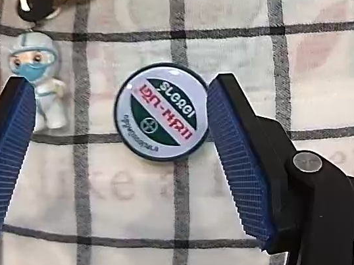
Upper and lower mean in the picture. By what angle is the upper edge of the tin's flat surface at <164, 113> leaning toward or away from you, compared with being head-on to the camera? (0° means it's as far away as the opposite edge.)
1° toward.
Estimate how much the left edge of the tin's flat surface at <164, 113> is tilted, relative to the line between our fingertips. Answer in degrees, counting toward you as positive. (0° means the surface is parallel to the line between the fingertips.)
-8
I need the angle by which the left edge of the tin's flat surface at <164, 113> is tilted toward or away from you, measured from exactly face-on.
2° away.
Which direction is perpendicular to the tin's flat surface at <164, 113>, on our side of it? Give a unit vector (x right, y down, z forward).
[0.00, 0.07, -1.00]
